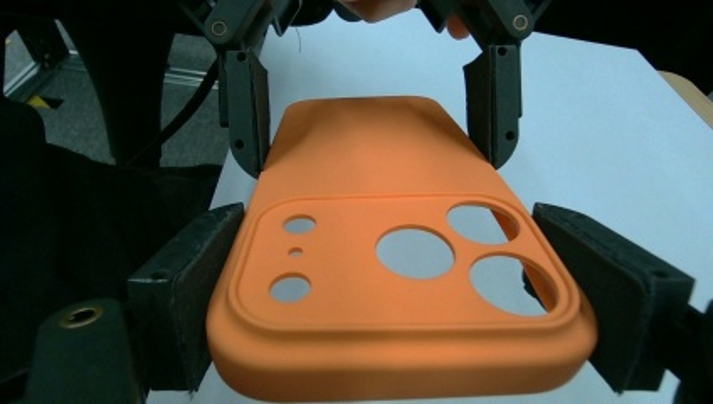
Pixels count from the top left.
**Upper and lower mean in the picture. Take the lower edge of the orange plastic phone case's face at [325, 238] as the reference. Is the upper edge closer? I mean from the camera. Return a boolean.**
false

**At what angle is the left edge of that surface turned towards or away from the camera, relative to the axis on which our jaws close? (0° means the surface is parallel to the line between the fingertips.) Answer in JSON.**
{"direction": "none", "degrees": 0}

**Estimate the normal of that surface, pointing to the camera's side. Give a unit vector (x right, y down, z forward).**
(0.01, -0.81, -0.58)

